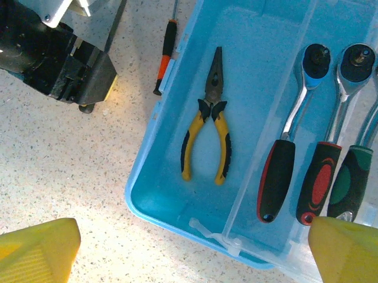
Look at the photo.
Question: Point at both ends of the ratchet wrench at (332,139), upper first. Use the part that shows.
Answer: (362,43) and (304,224)

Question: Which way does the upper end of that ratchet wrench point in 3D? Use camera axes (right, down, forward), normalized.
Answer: (0.34, -0.94, 0.07)

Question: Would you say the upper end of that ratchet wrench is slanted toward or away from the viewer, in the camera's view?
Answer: away

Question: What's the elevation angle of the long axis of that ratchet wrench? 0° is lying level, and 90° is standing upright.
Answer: 4 degrees

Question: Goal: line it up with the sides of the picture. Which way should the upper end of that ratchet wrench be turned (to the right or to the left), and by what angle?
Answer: turn it left by 18 degrees

